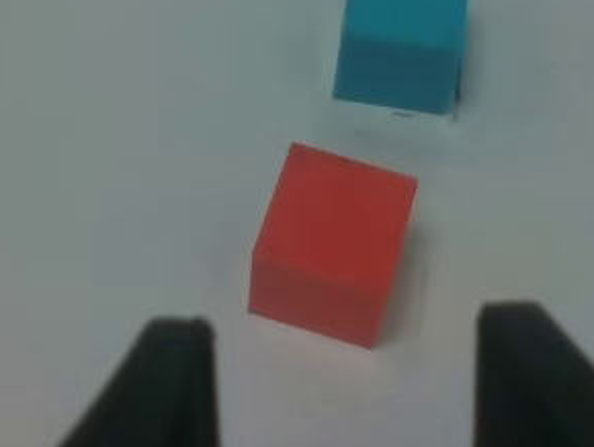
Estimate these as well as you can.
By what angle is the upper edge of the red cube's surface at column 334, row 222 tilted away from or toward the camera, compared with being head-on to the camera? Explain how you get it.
Normal (right, down, forward): (0.09, -0.41, -0.91)
Result: 25° away
